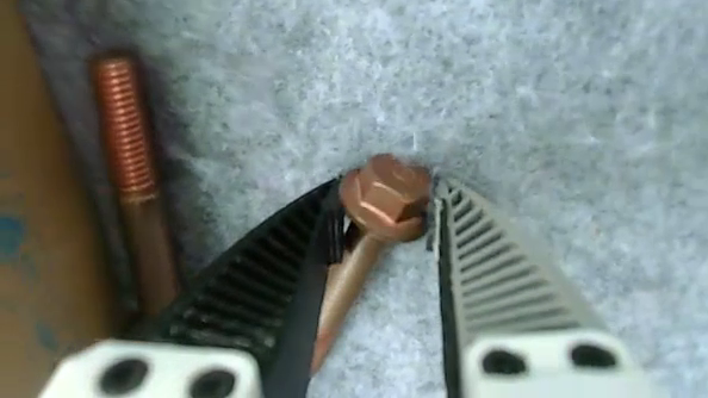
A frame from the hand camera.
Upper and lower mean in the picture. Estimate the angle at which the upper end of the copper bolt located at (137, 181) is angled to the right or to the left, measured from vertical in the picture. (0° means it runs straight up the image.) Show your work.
Ends: upper (112, 52); lower (162, 311)
Result: 11° left
